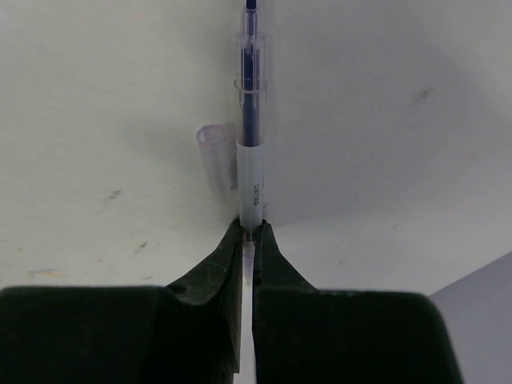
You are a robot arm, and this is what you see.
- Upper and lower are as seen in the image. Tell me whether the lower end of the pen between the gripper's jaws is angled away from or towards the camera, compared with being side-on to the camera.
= away from the camera
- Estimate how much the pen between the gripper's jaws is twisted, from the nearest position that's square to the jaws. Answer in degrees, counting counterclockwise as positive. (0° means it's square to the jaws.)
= -2
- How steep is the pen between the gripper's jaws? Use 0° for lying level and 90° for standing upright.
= 4 deg
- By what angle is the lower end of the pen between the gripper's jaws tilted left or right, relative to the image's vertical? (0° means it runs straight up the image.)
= 0 deg
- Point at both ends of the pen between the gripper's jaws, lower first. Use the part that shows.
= <252, 234> and <250, 0>
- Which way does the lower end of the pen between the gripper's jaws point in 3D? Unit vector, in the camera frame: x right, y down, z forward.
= (-0.01, 0.72, 0.70)
